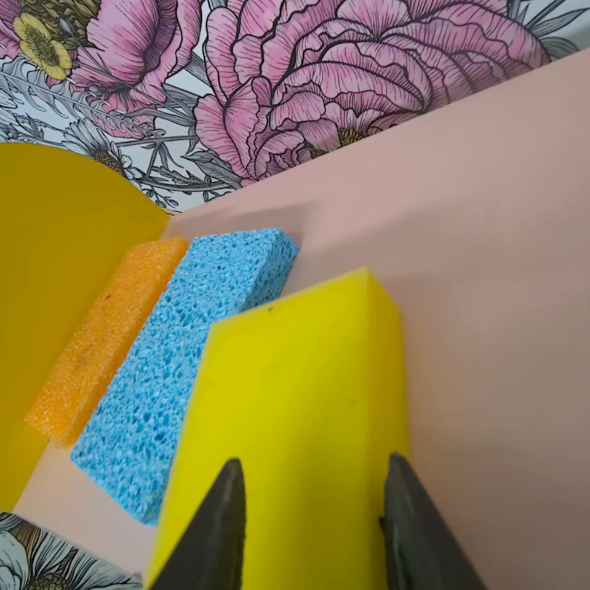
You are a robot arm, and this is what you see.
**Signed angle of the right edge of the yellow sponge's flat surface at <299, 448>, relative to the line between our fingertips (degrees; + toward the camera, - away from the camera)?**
33

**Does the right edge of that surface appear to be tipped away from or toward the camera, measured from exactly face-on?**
toward

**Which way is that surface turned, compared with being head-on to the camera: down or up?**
up

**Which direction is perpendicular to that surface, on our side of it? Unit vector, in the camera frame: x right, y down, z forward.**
x=-0.57, y=-0.51, z=-0.64

